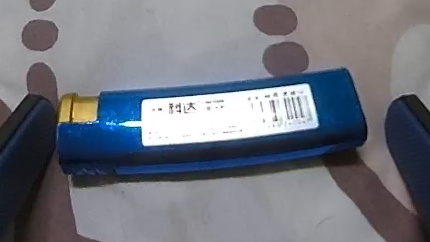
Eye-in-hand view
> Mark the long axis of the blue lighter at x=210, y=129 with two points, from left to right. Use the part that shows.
x=56, y=143 and x=362, y=100
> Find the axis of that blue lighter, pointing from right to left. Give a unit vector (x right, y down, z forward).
(-0.99, 0.15, -0.03)
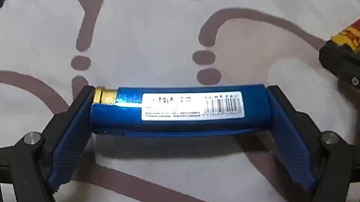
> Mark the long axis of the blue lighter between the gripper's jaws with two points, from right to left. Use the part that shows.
x=270, y=105 and x=90, y=111
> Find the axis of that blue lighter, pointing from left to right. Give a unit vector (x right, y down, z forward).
(1.00, -0.03, 0.02)
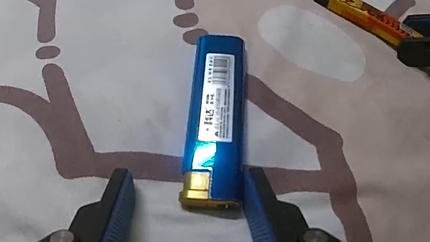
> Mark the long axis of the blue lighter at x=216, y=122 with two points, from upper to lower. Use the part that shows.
x=221, y=35 and x=208, y=209
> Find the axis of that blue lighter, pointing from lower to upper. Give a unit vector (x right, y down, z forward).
(0.07, -0.86, 0.51)
